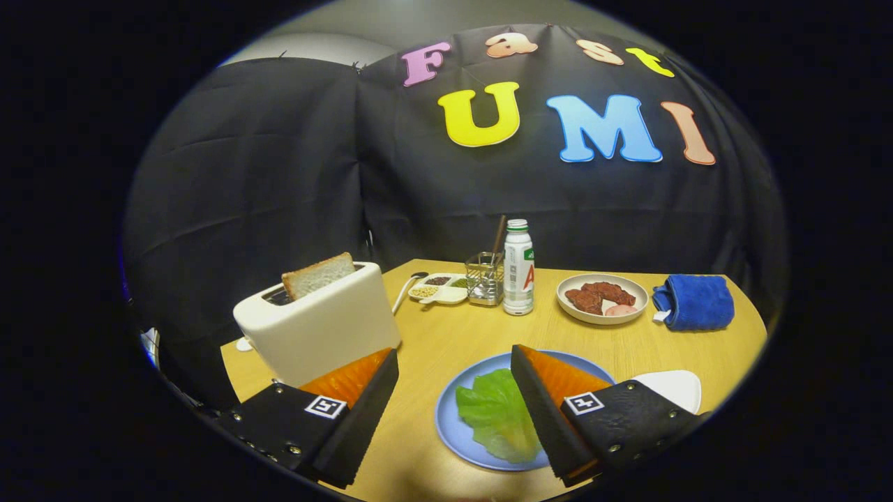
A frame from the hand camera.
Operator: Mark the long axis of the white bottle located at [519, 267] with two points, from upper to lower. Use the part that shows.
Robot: [518, 219] and [517, 314]
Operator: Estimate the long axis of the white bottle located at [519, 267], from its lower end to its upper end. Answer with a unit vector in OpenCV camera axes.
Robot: x=-0.07, y=-0.98, z=-0.16
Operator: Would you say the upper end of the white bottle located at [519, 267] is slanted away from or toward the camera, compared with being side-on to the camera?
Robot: toward the camera
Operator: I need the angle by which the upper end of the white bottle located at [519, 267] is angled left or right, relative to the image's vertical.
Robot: right by 1 degree
